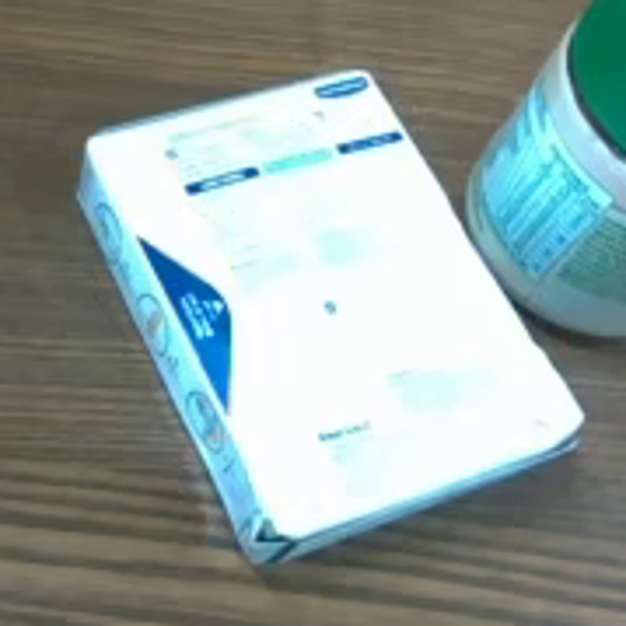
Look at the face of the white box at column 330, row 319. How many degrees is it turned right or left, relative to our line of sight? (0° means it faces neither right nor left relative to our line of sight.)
Right by 18°
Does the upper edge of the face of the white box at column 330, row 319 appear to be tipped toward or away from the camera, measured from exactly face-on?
Away
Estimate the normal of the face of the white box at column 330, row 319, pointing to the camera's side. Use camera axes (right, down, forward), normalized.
(0.27, -0.47, -0.84)
